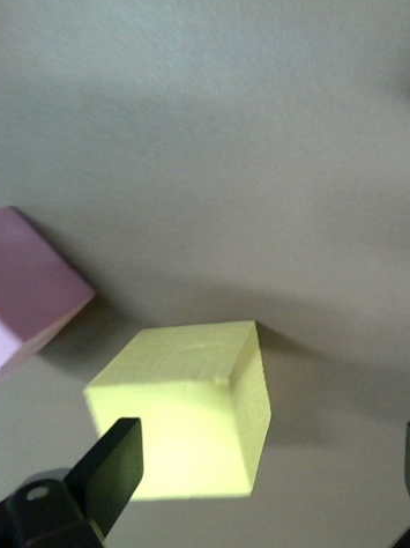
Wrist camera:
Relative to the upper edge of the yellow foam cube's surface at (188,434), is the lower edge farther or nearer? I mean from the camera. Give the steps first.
Normal (right, down, forward): (-0.29, 0.28, -0.91)
Result: farther
